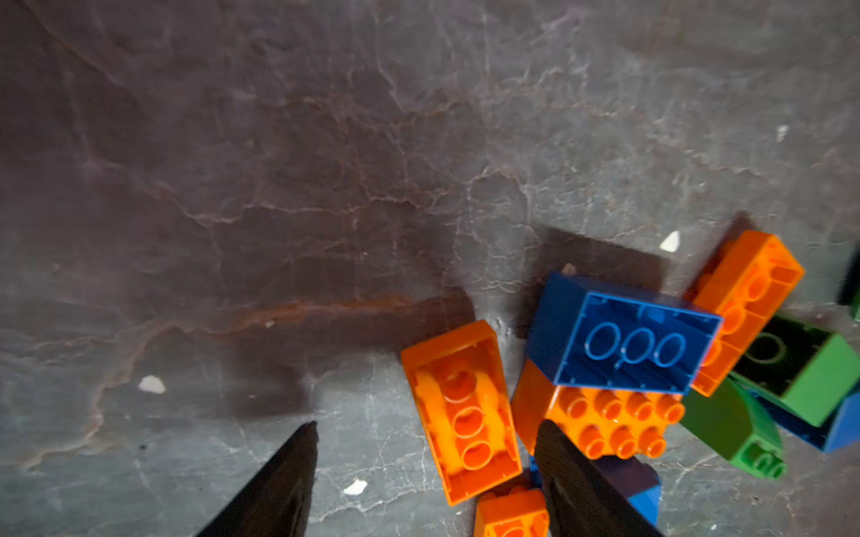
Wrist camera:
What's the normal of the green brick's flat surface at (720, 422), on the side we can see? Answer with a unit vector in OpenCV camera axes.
x=-0.83, y=-0.39, z=-0.40
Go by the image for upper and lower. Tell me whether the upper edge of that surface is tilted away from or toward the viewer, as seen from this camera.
Away.
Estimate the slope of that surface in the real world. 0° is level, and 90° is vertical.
87°.
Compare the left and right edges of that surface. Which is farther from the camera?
Left.
